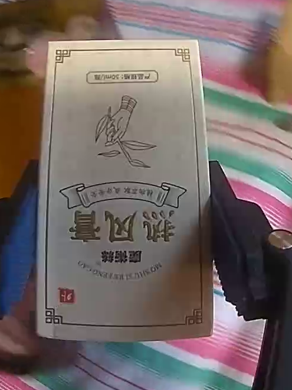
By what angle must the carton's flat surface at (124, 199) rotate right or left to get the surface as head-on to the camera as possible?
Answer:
0°.
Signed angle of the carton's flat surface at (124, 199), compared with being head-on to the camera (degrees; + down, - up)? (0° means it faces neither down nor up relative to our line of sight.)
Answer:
-7
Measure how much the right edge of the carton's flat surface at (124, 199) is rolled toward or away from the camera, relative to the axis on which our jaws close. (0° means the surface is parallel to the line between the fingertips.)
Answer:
1° toward.
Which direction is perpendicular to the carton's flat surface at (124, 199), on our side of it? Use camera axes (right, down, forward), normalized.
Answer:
x=0.05, y=-0.13, z=-0.99
